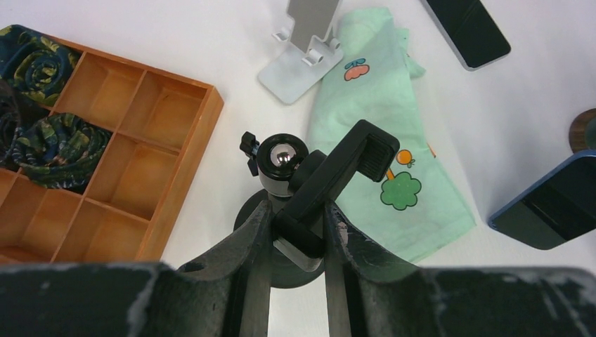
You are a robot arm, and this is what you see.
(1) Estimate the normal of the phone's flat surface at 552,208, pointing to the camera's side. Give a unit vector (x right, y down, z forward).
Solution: x=-0.50, y=0.69, z=-0.53
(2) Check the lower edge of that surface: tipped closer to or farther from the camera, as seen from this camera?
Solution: farther
